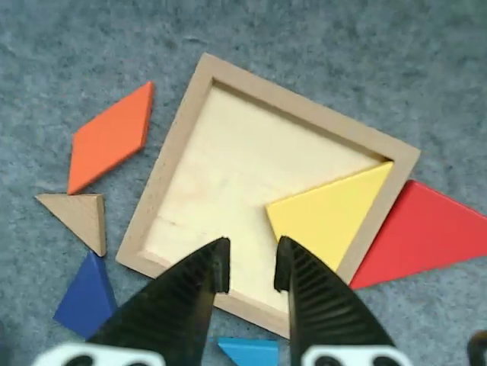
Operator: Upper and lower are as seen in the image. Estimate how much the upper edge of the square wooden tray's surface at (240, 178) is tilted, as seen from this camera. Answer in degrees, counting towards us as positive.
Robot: 6
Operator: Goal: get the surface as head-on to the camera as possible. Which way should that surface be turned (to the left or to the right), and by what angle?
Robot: turn it right by 6 deg
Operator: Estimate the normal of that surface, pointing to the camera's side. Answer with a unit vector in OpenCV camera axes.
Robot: x=-0.09, y=0.12, z=-0.99
